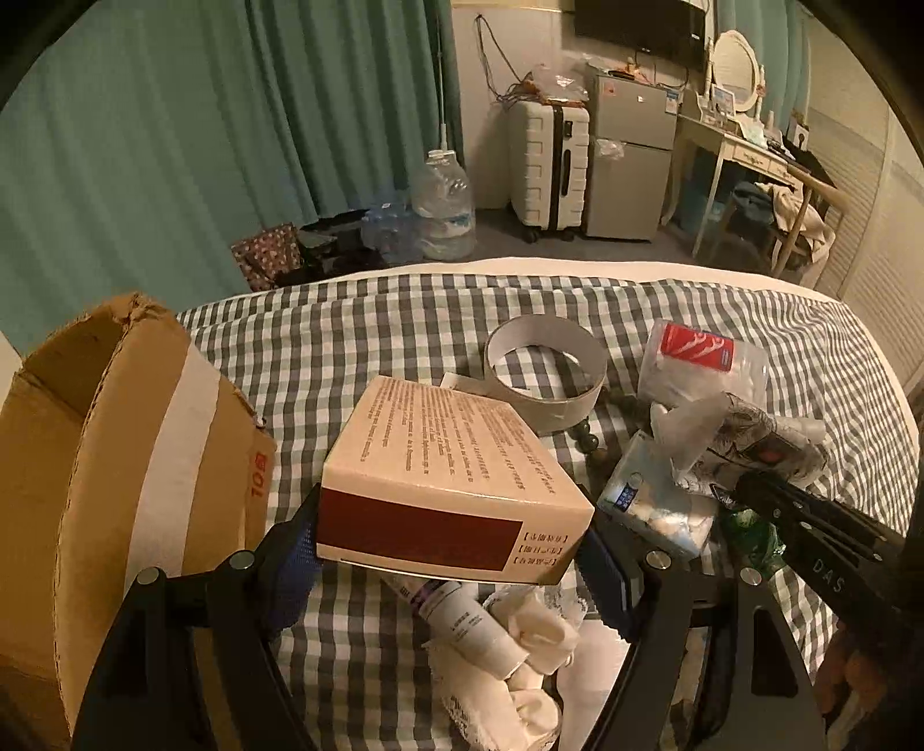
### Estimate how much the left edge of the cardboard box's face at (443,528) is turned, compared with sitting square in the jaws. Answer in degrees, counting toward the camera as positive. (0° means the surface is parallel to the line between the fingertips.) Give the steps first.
Normal (right, down, forward): x=0.09, y=0.19, z=-0.98
Line between the fingertips: x=1.00, y=0.01, z=0.05
Result: 3

